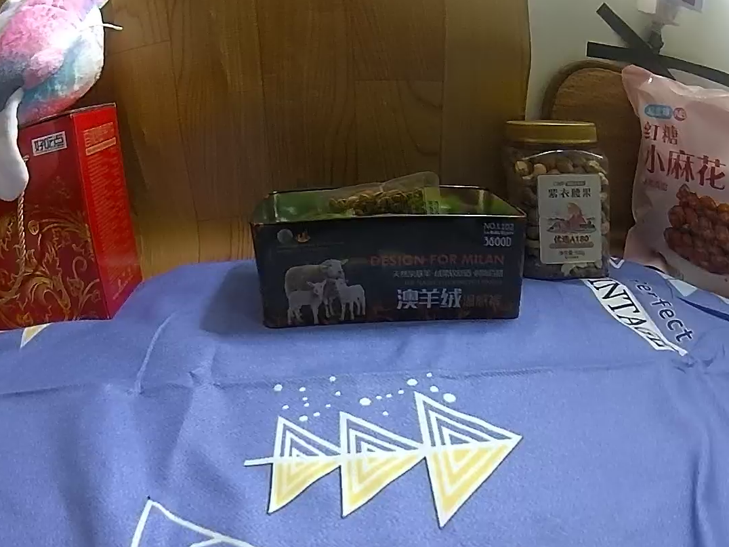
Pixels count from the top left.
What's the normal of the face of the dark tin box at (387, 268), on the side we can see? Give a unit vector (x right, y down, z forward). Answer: (0.07, 0.33, -0.94)
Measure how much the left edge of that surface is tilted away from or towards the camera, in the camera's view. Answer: 7° towards
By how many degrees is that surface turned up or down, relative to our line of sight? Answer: 19° down
